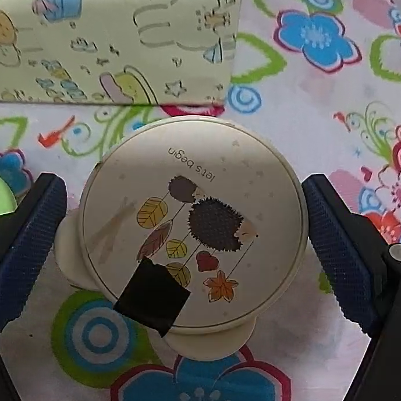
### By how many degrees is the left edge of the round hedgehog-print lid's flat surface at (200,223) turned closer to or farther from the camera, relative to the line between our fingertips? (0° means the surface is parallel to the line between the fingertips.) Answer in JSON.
{"direction": "none", "degrees": 0}

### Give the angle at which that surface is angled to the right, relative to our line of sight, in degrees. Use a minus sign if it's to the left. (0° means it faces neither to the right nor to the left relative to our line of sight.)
2

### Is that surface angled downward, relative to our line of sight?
Nope.

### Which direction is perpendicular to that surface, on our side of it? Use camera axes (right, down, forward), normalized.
(0.04, -0.29, -0.96)

